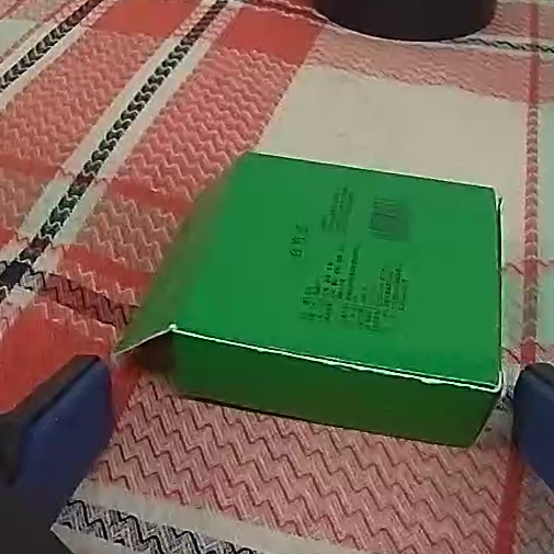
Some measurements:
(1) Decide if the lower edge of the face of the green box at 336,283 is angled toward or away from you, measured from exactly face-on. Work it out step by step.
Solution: Normal (right, down, forward): x=0.02, y=-0.69, z=-0.72
Result: toward me
